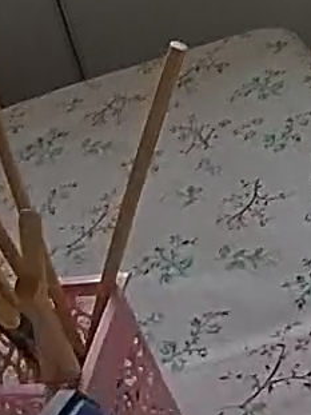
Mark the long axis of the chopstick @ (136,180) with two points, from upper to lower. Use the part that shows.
(180,41) and (98,321)

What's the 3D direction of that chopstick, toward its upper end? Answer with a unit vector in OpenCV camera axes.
x=0.26, y=-0.81, z=-0.52

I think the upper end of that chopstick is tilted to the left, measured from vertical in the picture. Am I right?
no

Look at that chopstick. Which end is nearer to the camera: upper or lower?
the upper end

